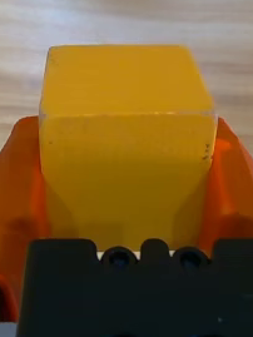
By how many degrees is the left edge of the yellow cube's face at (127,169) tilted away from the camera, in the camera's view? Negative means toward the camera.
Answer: -5
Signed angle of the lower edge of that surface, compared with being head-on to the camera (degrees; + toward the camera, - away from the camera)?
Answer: -35
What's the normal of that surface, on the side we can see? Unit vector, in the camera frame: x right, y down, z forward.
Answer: x=0.06, y=0.56, z=-0.82
